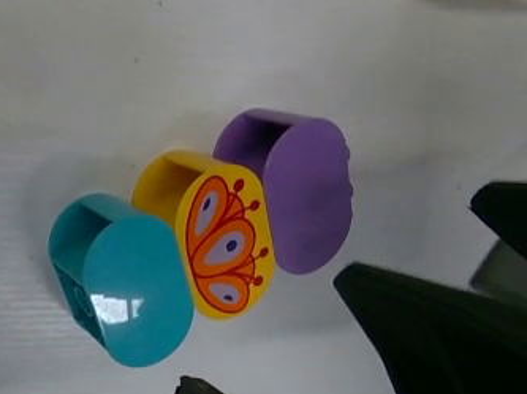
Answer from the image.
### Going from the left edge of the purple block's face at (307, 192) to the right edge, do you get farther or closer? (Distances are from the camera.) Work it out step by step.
Normal (right, down, forward): x=0.65, y=0.25, z=-0.72
Result: farther

